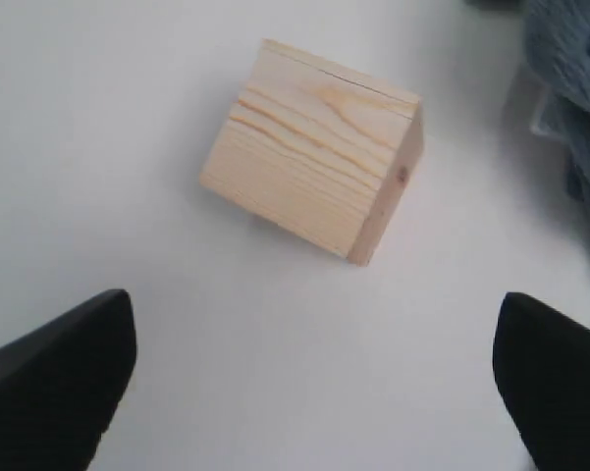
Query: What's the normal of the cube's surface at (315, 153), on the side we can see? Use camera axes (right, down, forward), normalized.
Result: [-0.25, -0.11, -0.96]
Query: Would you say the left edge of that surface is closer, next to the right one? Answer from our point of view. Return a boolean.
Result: False
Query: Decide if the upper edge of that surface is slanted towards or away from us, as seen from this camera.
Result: Away from us
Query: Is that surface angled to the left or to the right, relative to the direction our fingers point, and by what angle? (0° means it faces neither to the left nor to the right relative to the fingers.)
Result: 16 degrees to the left
